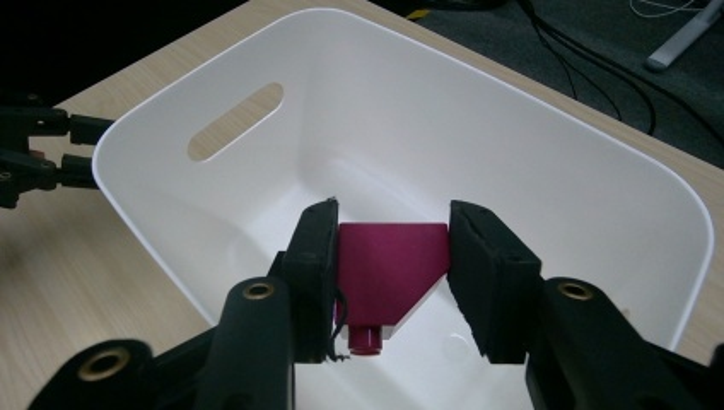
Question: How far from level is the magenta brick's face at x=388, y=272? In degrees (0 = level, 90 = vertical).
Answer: 5°.

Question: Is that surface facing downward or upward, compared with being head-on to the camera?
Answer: Up.

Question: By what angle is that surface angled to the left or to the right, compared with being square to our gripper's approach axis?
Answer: Right by 1°.

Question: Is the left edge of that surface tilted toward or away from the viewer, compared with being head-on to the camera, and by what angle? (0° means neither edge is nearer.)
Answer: Toward by 5°.

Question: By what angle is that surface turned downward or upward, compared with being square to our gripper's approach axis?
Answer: Up by 45°.

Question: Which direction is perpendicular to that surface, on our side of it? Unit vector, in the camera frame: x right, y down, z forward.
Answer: x=0.02, y=-0.47, z=-0.88

